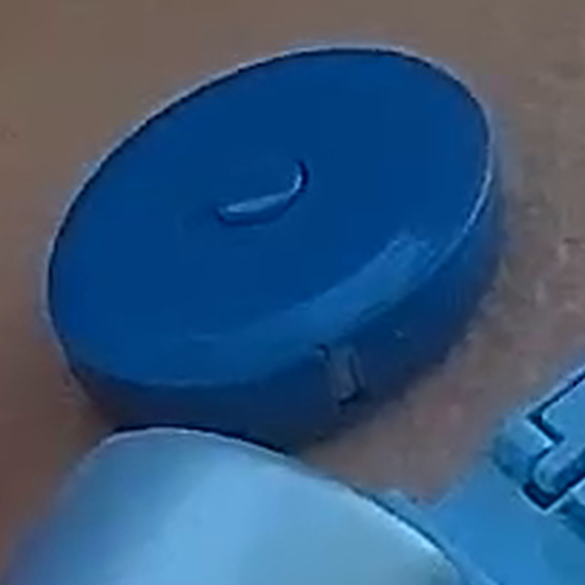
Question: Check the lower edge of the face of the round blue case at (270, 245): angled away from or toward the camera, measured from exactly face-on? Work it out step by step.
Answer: Normal (right, down, forward): (-0.25, -0.68, -0.69)
Result: toward

